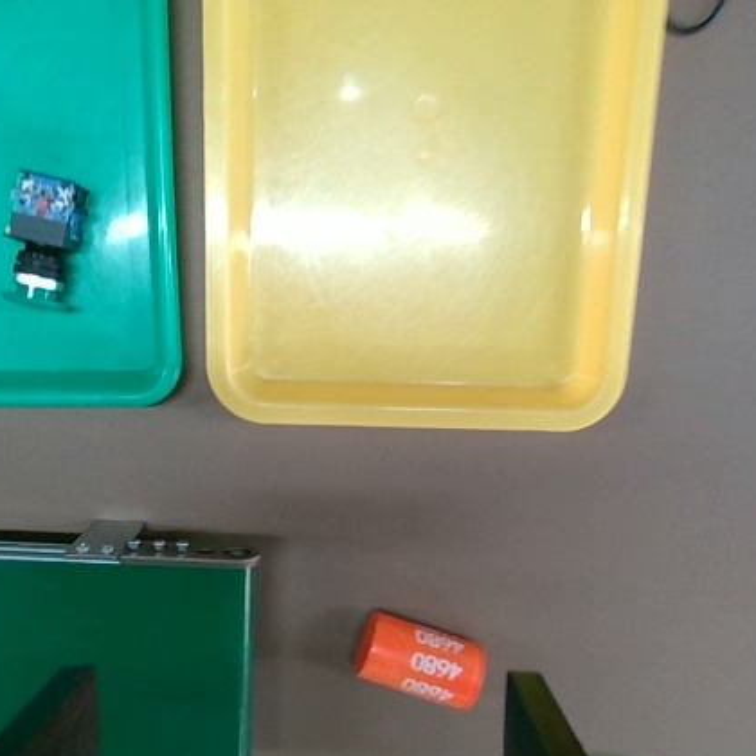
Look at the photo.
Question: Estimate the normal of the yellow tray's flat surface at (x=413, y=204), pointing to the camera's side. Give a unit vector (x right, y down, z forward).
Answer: [0.06, 0.13, -0.99]

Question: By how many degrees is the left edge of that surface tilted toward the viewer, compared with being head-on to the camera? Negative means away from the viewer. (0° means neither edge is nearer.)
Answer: 6

